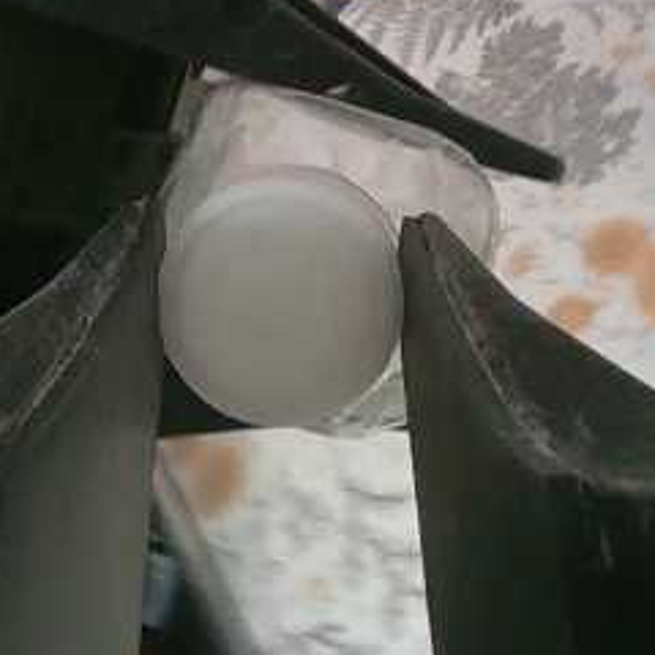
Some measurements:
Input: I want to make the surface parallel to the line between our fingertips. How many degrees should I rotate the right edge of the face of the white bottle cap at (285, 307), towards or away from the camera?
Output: turn it 7 degrees towards the camera
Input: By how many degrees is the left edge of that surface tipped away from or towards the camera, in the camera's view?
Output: 6 degrees towards the camera
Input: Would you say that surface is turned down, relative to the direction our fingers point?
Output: no
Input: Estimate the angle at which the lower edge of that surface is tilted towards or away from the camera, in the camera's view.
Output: 21 degrees away from the camera
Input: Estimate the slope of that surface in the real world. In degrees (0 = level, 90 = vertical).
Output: 70 degrees
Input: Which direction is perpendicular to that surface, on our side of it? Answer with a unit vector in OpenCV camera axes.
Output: x=0.14, y=0.38, z=-0.92
